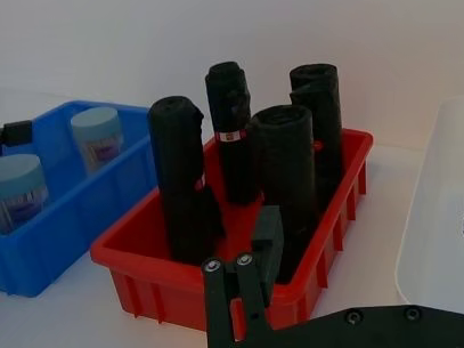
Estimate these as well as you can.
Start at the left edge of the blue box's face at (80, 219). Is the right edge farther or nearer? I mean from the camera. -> Farther.
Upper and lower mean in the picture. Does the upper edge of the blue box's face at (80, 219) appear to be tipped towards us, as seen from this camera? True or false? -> True.
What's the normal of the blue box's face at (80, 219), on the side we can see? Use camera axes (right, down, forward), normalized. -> [0.88, 0.23, -0.40]
